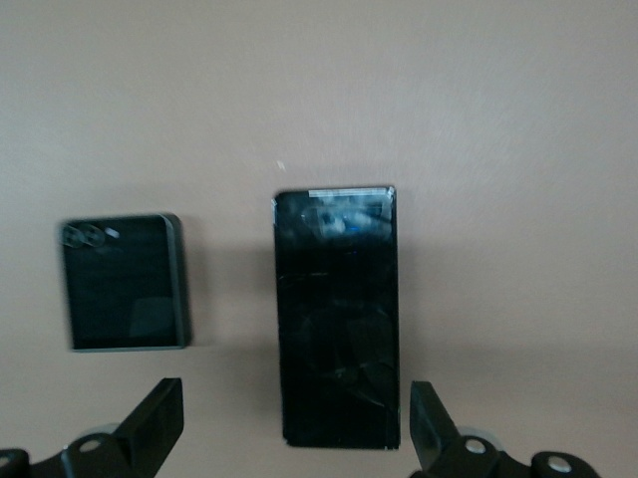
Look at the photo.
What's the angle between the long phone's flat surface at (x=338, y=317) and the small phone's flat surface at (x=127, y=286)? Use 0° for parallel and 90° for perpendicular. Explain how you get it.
Normal (right, down, forward): (-0.08, 0.07, -0.99)
Other normal: (-0.07, 0.10, -0.99)
Result: 1 deg
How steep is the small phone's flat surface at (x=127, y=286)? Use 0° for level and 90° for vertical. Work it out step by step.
Normal (right, down, forward): (-0.07, 0.10, -0.99)
Up: (-0.08, 0.09, -0.99)
Result: 1 deg
